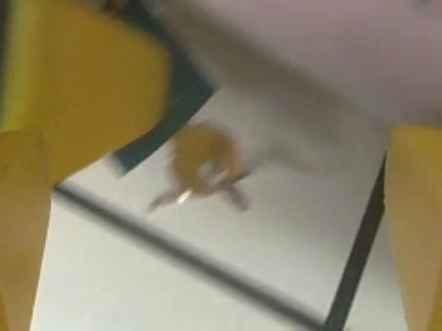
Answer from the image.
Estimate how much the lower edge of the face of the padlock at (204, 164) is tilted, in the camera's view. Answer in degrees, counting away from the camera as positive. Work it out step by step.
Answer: Normal (right, down, forward): (-0.18, 0.02, -0.98)
Result: 1
